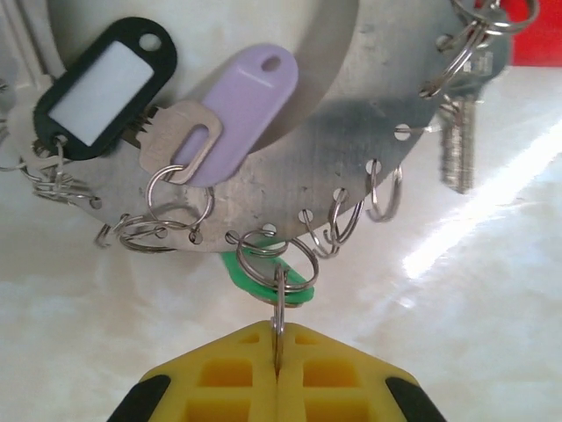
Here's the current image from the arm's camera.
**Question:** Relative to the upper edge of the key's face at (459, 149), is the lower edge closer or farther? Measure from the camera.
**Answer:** farther

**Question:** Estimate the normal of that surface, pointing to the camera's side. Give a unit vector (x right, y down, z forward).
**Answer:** (-0.07, 0.33, -0.94)

